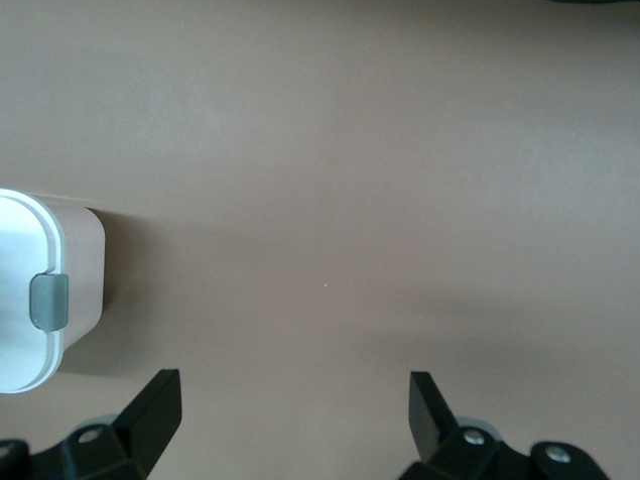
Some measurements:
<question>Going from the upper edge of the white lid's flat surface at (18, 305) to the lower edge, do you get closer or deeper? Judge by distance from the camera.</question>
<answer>Deeper</answer>
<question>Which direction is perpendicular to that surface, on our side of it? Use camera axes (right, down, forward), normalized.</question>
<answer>[0.03, 0.10, -0.99]</answer>
